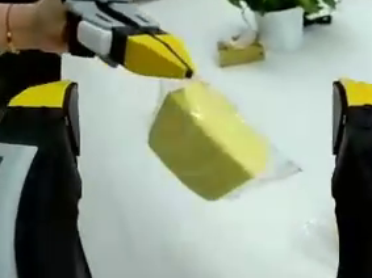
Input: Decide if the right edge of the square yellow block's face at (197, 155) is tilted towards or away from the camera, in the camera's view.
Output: towards
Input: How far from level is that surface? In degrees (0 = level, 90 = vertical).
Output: 75°
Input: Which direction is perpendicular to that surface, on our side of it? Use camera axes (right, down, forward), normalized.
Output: x=-0.66, y=0.39, z=-0.64
